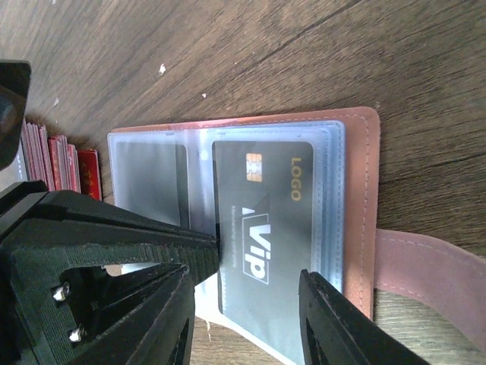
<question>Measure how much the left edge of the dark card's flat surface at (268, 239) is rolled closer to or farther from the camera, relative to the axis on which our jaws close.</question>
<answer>farther by 40 deg</answer>
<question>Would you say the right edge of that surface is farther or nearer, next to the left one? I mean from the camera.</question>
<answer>nearer</answer>
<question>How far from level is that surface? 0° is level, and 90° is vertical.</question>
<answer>4 deg</answer>
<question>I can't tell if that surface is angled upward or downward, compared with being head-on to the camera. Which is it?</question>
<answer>down</answer>
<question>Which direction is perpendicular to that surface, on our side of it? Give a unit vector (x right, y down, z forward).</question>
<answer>[-0.65, 0.14, -0.75]</answer>
